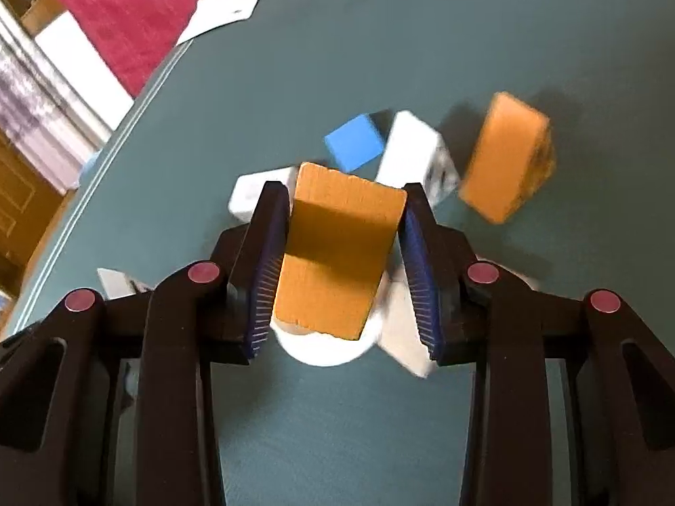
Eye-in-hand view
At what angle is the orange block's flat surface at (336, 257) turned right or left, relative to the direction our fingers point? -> 7 degrees left.
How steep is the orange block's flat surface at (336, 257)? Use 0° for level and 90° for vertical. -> 53 degrees.
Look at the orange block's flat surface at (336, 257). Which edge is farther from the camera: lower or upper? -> Lower.
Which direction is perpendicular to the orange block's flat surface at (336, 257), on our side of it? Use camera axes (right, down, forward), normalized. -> (-0.12, 0.41, -0.90)
